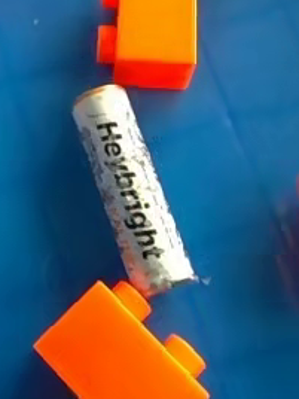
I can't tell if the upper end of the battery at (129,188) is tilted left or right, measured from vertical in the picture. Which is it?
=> left
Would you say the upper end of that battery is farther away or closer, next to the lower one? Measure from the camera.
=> farther away
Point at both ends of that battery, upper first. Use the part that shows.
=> (92,90) and (166,290)
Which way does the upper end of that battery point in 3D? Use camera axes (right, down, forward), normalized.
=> x=-0.34, y=-0.93, z=0.16
